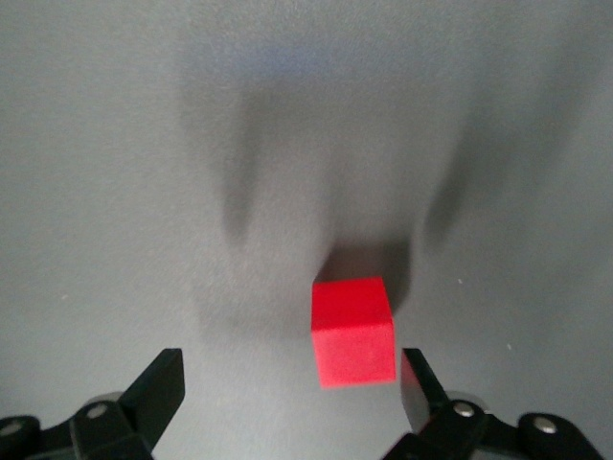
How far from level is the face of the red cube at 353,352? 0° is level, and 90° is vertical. 6°.
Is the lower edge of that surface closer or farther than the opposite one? Farther.
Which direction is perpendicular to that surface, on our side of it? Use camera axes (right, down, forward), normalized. [-0.05, 0.36, -0.93]
